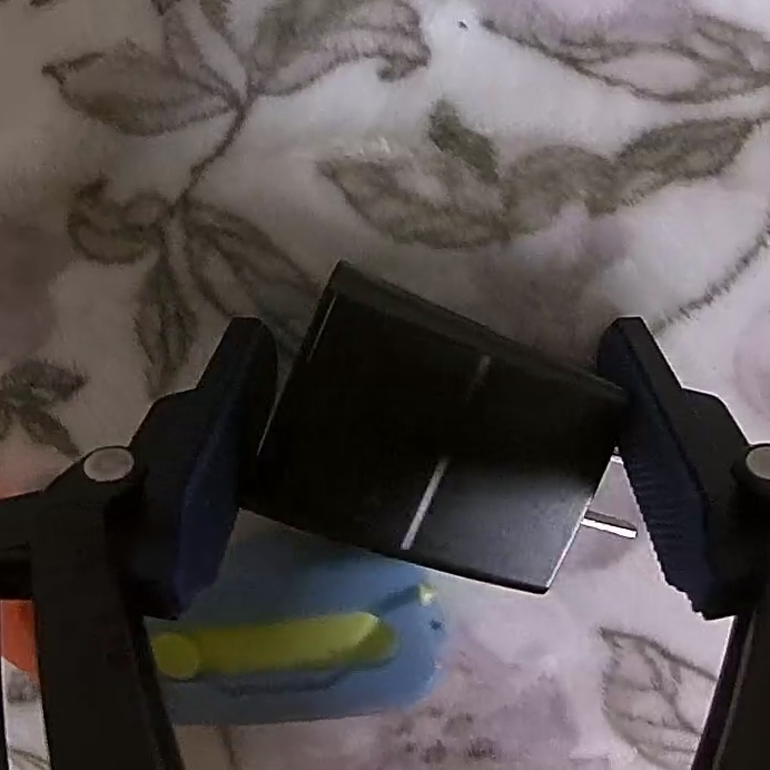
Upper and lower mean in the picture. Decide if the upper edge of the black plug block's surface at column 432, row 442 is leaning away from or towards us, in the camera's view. towards us
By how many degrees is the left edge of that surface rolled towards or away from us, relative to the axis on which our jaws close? 6° towards us
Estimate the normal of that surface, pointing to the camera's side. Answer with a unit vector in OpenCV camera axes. [0.04, 0.20, -0.98]
